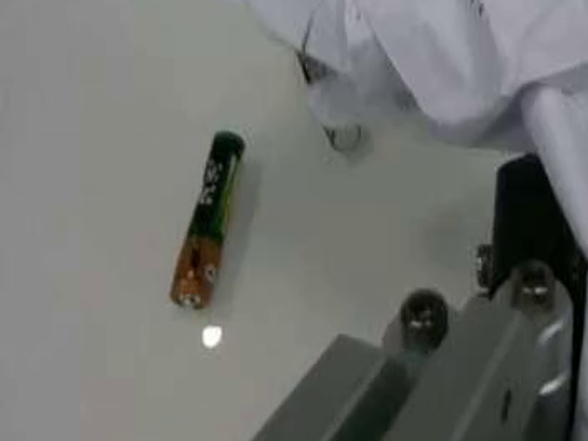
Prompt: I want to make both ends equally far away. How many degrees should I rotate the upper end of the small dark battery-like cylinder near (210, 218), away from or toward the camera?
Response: Turn it toward the camera by 26°.

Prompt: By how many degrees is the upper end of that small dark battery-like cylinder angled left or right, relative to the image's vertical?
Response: Right by 13°.

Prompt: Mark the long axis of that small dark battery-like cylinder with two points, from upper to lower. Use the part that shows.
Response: (230, 132) and (188, 307)

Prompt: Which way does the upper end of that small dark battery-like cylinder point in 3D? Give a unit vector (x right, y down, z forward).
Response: [0.16, -0.88, 0.45]

